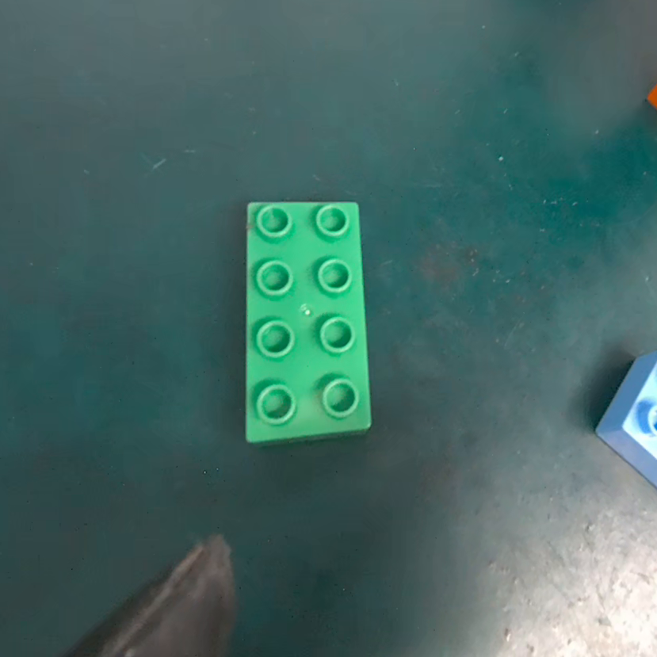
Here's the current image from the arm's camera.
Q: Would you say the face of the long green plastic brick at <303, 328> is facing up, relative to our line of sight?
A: yep
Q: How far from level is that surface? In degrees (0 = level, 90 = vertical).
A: 1 degree
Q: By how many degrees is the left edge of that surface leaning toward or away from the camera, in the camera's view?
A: away by 4 degrees
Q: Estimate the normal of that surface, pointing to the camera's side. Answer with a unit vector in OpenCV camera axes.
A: [-0.03, -0.26, -0.96]
